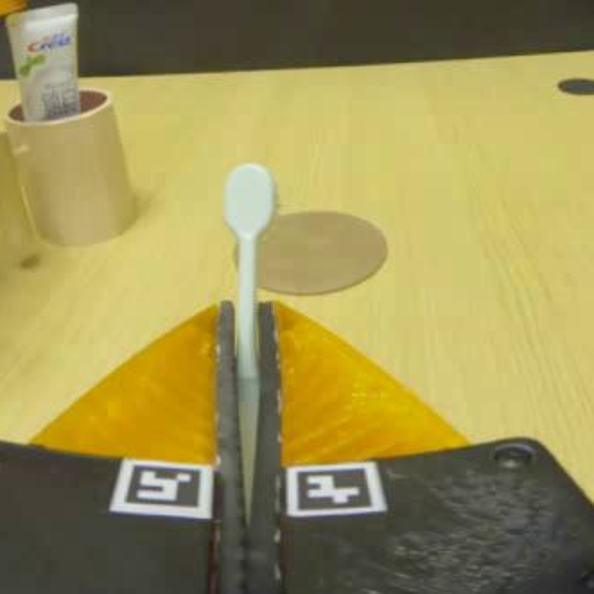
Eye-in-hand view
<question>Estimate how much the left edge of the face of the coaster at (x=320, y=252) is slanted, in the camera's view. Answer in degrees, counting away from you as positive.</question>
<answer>5</answer>
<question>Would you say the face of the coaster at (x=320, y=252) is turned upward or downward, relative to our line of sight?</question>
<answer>Upward.</answer>
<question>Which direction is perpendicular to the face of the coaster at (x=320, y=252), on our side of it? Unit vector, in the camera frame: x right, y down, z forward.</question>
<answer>[-0.07, -0.73, -0.68]</answer>
